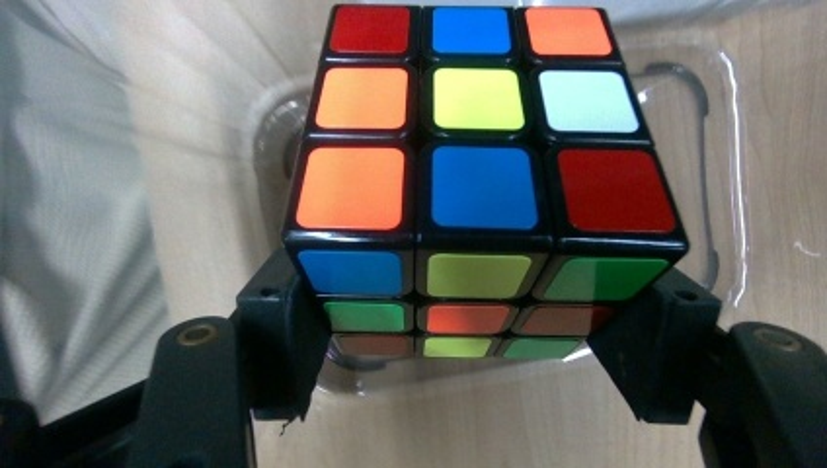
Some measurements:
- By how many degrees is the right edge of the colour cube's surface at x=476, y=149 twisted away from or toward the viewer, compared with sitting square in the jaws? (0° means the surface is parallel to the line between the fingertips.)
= Toward by 1°.
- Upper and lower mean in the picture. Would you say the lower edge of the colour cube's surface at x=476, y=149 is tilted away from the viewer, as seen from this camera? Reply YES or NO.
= NO
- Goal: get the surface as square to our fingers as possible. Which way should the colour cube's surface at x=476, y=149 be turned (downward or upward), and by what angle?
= Turn it down by 44°.
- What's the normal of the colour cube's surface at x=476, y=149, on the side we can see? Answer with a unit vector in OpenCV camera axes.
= (-0.01, -0.44, -0.90)
